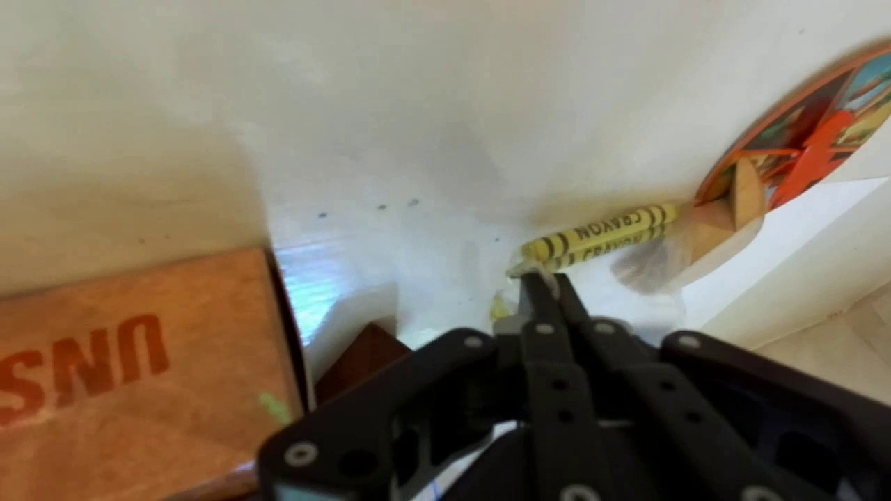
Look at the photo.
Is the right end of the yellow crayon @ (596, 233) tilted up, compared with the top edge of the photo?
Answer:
Yes.
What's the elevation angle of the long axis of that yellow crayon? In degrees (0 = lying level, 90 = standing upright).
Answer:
4°.
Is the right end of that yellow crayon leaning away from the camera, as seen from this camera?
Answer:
Yes.
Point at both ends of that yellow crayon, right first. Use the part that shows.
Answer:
(677, 209) and (522, 255)
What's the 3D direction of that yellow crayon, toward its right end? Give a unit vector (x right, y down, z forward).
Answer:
(0.87, -0.24, 0.43)
